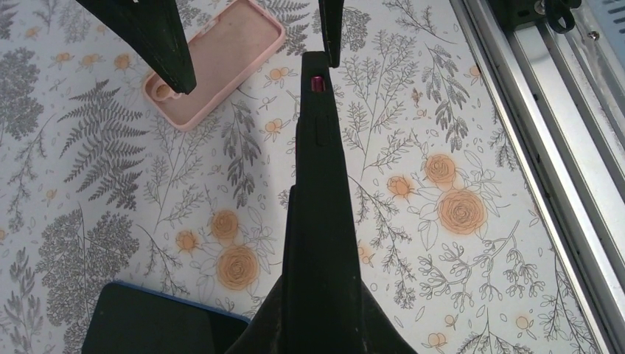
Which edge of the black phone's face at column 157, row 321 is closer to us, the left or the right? right
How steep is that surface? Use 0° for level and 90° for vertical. 3 degrees
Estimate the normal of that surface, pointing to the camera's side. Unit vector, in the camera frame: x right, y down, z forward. x=-0.10, y=-0.18, z=-0.98
